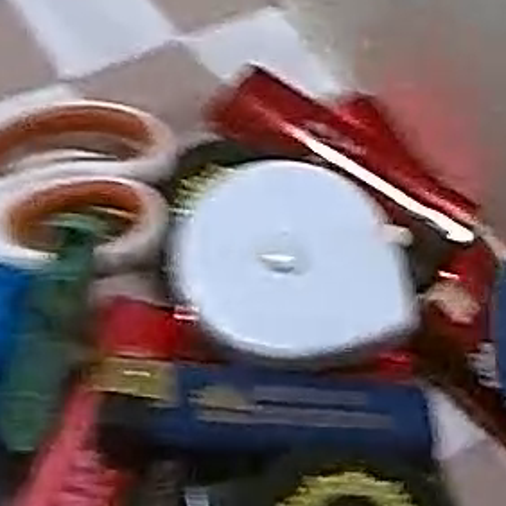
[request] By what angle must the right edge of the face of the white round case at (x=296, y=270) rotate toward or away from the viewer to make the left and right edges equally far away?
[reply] Turn it toward the viewer by 8°
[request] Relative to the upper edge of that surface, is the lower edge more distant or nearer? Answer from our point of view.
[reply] Nearer
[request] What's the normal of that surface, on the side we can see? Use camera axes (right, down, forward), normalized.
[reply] [0.09, -0.43, -0.90]
